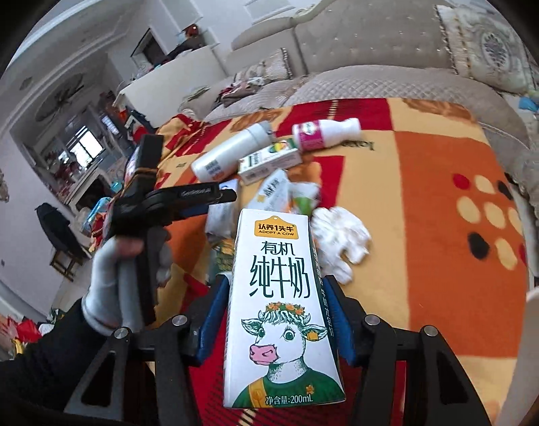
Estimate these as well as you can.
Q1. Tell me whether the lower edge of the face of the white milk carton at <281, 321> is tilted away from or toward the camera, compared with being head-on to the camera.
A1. Toward

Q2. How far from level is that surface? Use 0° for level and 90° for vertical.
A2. 30 degrees

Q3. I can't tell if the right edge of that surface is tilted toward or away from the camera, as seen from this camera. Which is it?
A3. Away

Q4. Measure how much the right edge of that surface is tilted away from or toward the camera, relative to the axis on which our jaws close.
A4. 5 degrees away

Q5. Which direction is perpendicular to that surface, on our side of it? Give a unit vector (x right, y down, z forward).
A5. x=0.09, y=-0.81, z=-0.58

